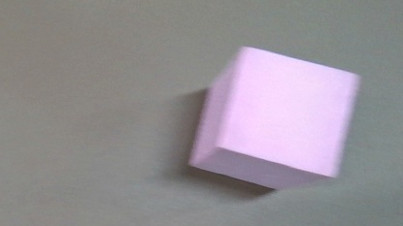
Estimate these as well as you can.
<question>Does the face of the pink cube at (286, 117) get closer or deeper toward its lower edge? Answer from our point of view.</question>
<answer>Closer.</answer>
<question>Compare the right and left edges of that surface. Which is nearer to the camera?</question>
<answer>The left edge.</answer>
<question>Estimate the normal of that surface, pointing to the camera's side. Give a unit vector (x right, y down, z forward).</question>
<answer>[0.26, -0.29, -0.92]</answer>
